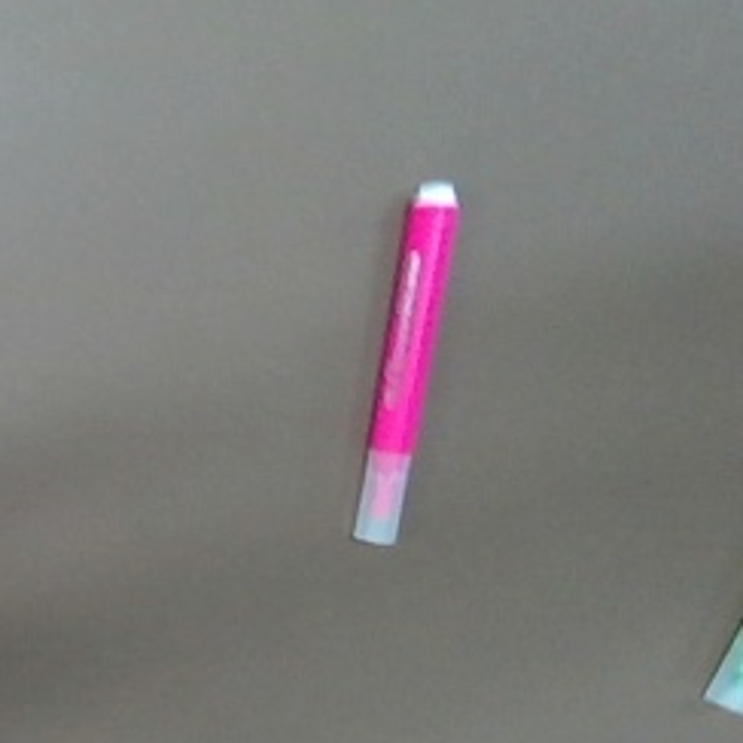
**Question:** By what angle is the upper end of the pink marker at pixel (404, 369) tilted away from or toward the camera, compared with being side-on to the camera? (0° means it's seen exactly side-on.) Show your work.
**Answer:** Ends: upper (438, 183); lower (373, 543)
Axis, lower to upper (right, down, forward): x=0.12, y=-0.99, z=-0.11
Result: 6 degrees toward the camera

